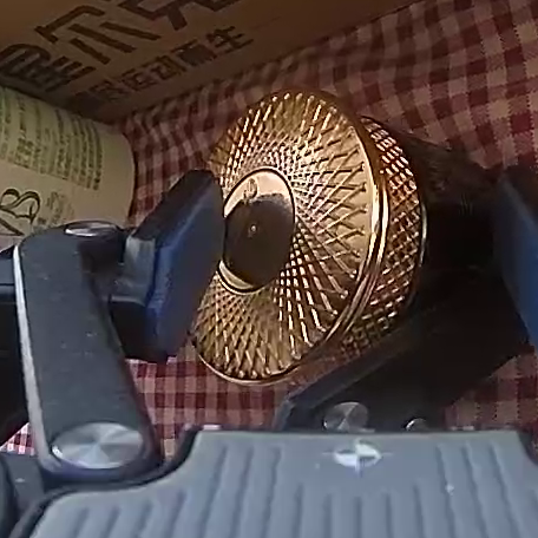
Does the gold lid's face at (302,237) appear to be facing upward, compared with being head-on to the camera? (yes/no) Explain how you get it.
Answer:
Normal (right, down, forward): x=-0.69, y=-0.14, z=-0.71
Result: Yes.
